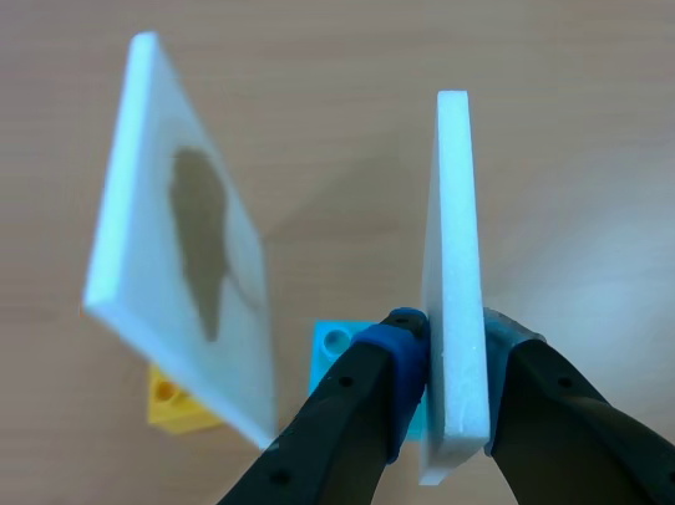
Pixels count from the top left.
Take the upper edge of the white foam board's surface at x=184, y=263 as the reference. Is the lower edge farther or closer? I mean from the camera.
Closer.
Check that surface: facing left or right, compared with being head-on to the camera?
Right.
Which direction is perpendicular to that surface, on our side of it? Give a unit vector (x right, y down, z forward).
x=0.98, y=-0.17, z=-0.07
